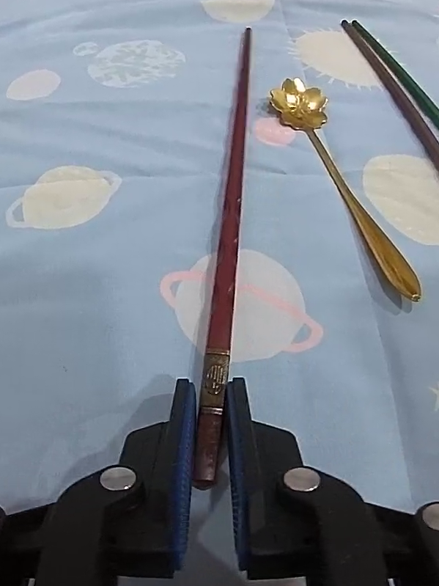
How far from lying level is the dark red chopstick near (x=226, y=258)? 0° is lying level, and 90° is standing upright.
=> 0°
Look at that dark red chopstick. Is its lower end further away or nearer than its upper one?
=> nearer
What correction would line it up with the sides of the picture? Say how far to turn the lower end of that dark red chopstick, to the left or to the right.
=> turn it to the right by 6°
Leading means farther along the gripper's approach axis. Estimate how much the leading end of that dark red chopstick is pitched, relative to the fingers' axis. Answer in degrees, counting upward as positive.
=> 43
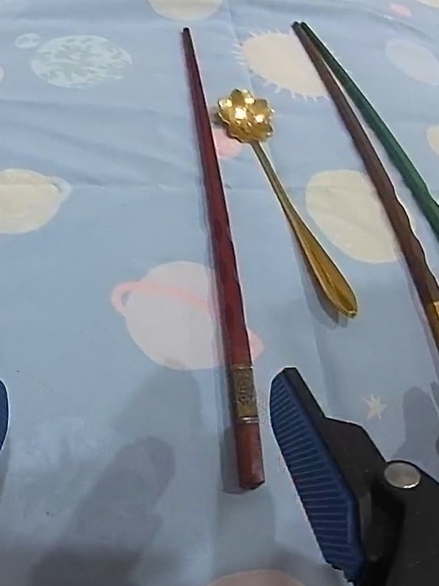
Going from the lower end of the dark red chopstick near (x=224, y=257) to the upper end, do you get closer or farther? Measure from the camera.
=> farther
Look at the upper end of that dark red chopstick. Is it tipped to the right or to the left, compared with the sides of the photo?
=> to the left
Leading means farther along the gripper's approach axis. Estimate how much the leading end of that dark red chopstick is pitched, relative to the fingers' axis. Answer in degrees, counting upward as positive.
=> 40
